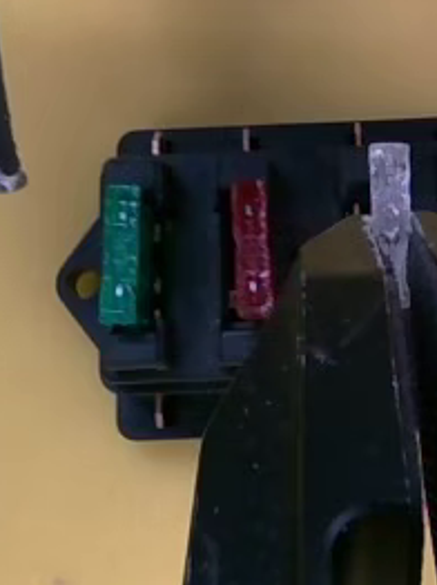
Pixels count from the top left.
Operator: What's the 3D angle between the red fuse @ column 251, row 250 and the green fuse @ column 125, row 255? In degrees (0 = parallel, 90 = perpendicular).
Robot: 1 degree
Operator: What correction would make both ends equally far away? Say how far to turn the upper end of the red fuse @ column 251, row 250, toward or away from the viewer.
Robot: turn it toward the viewer by 7 degrees
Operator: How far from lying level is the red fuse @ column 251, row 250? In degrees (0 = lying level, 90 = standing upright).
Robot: 1 degree
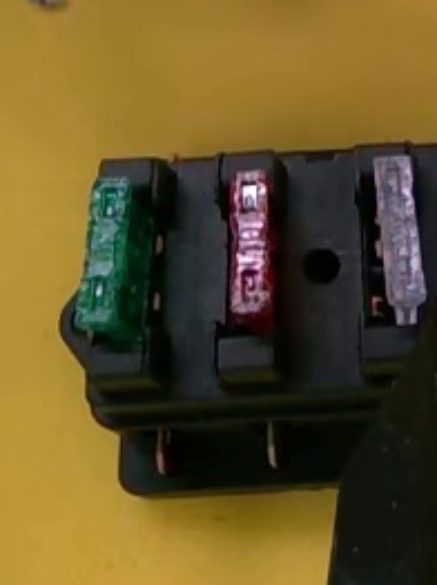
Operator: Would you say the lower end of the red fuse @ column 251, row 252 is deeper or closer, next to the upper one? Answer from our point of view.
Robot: closer
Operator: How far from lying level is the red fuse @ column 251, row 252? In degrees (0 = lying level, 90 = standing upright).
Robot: 4 degrees
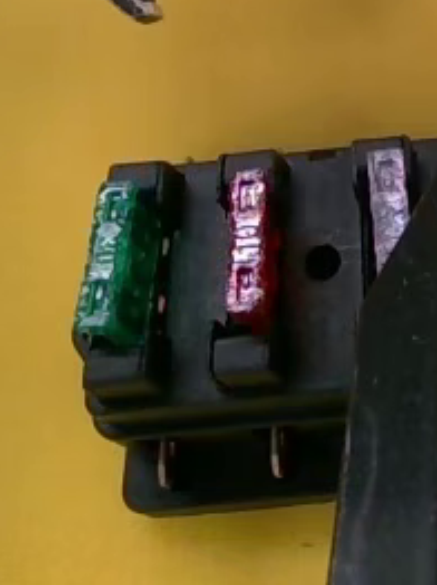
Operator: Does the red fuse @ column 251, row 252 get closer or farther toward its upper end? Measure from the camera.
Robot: farther
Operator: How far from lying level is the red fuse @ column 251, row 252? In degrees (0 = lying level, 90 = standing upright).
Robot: 5 degrees
